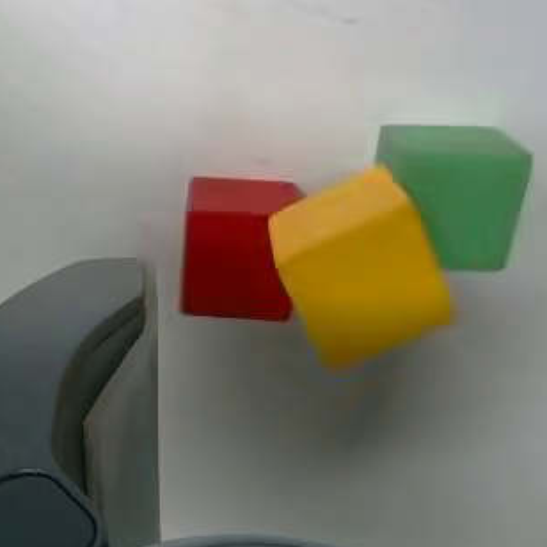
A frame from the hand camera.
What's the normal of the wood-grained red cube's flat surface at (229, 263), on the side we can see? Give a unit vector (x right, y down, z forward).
[0.03, 0.36, -0.93]
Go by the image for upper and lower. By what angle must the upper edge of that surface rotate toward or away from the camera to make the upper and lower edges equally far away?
Turn it 20 deg away from the camera
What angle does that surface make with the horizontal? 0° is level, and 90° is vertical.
3 deg
